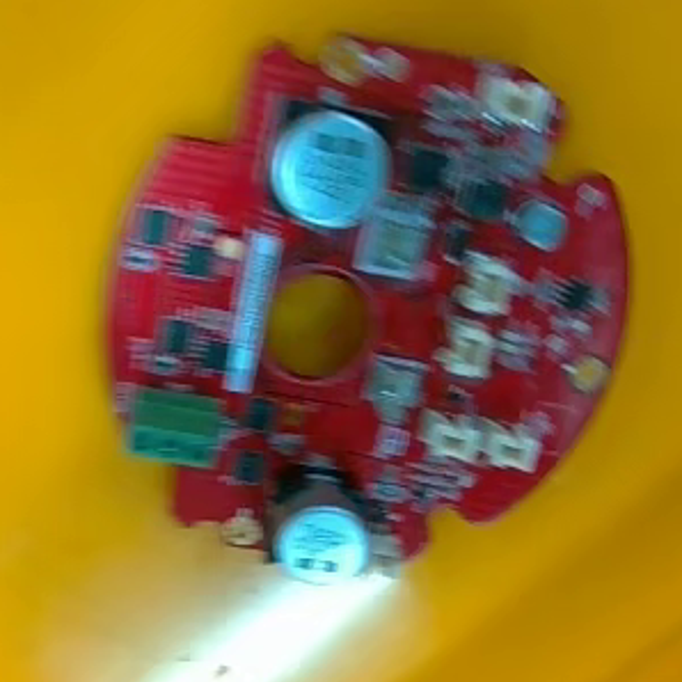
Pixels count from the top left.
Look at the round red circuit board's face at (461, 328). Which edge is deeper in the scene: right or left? right
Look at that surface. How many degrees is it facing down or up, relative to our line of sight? down by 16 degrees
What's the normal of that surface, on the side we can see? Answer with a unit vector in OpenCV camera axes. x=0.16, y=0.27, z=-0.95
